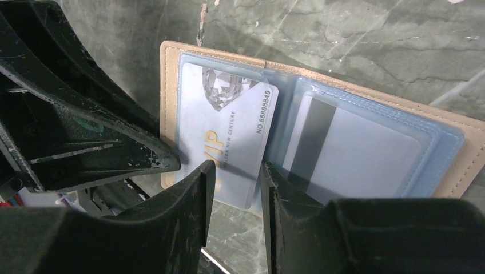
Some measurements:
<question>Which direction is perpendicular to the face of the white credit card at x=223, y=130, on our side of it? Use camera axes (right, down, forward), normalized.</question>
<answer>[-0.38, 0.42, -0.82]</answer>
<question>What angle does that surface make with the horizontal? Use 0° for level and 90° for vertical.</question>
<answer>14°</answer>
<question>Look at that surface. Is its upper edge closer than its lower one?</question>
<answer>yes</answer>
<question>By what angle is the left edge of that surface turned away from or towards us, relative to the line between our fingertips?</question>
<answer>away from us by 21°</answer>
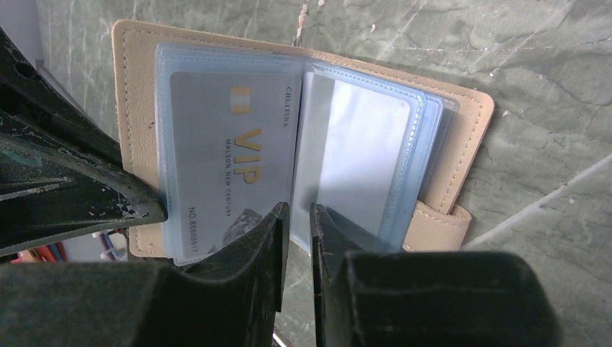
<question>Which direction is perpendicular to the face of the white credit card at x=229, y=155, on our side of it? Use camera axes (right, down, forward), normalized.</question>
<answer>[0.52, 0.44, -0.73]</answer>
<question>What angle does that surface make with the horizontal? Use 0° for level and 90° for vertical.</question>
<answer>74°</answer>
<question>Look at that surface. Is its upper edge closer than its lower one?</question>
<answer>yes</answer>
